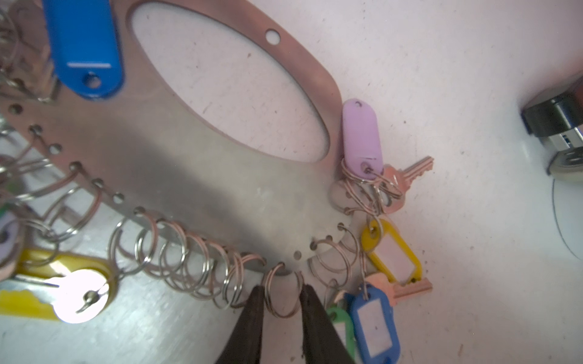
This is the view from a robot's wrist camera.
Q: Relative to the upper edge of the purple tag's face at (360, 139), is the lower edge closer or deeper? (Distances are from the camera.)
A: Closer.
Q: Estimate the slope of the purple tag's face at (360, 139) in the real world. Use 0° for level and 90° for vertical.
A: 9°.
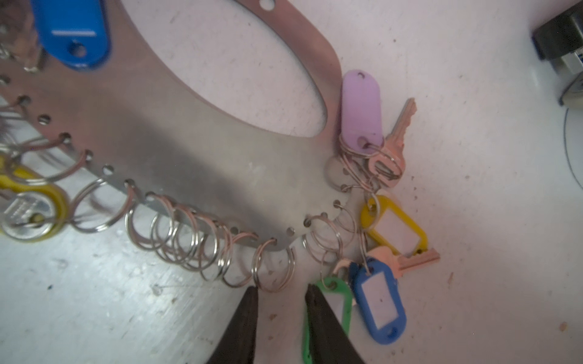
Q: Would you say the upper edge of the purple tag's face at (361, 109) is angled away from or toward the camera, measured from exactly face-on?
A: Away.
